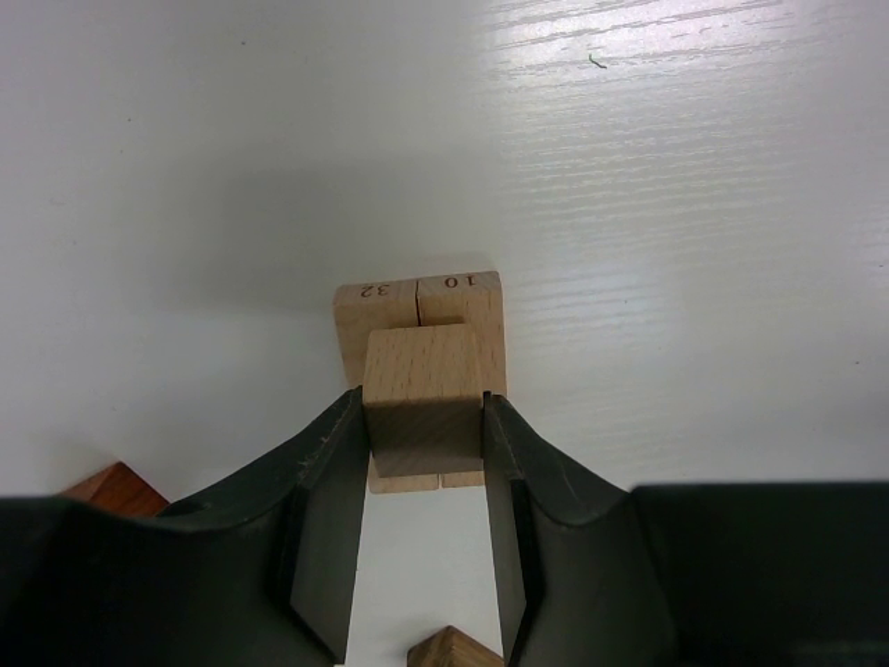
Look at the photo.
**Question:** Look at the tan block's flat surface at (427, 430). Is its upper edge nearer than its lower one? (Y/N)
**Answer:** Y

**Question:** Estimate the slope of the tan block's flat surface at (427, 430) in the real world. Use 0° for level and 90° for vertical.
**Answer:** 5°

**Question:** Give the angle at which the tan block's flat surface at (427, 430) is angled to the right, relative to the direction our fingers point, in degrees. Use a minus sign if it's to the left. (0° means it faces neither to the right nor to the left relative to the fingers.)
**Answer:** 1

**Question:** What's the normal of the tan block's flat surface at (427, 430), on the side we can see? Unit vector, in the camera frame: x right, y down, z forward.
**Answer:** x=0.01, y=0.55, z=-0.83

